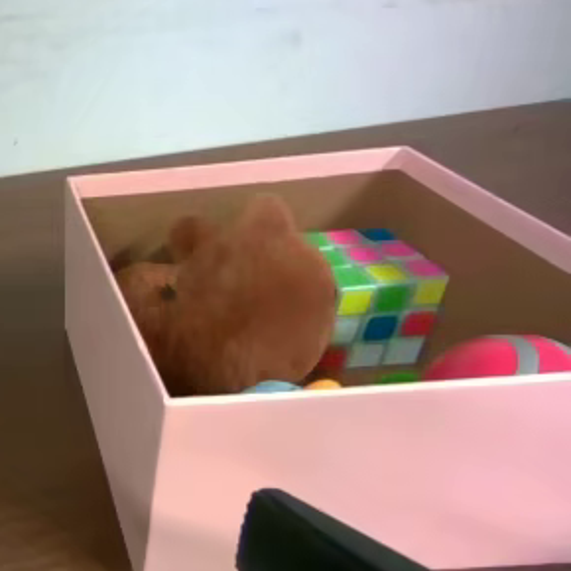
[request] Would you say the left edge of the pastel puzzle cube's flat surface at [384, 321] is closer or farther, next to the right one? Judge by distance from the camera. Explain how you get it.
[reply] Normal (right, down, forward): x=0.43, y=0.54, z=-0.72
Result: closer
